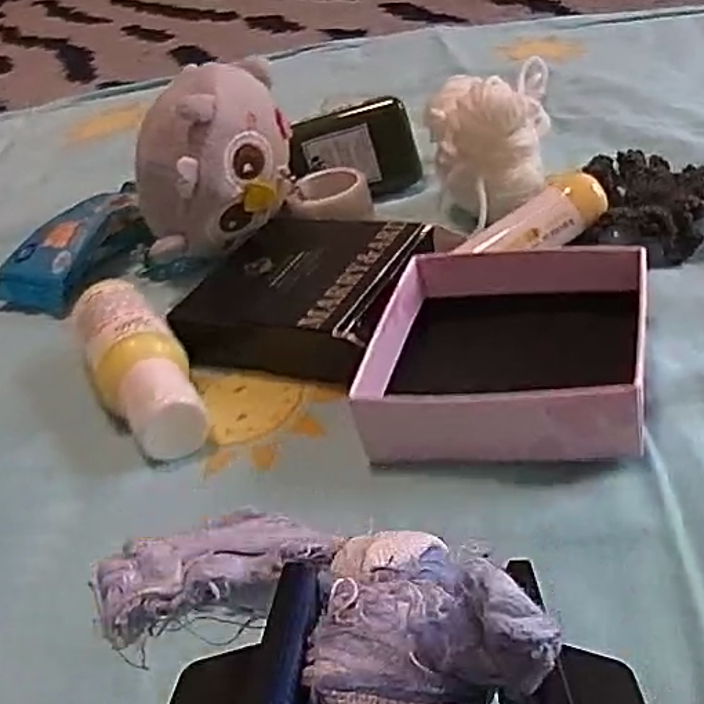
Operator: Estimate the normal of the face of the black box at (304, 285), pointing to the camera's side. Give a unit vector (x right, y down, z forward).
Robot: x=-0.24, y=-0.80, z=-0.55
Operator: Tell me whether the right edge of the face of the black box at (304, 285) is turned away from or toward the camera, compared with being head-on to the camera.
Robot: Toward
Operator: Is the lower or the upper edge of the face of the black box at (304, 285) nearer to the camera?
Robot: Lower
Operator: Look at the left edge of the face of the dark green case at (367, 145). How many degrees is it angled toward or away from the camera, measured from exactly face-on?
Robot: Toward by 4 degrees
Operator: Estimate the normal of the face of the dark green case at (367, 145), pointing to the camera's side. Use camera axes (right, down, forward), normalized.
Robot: x=0.05, y=0.32, z=-0.95
